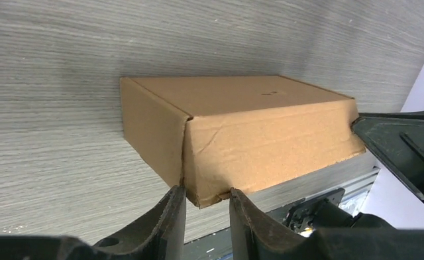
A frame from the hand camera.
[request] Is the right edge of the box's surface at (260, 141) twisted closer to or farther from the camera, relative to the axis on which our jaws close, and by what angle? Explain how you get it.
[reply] Normal (right, down, forward): x=0.58, y=-0.01, z=-0.82
Line between the fingertips: x=1.00, y=0.00, z=0.01
Result: farther from the camera by 35 deg
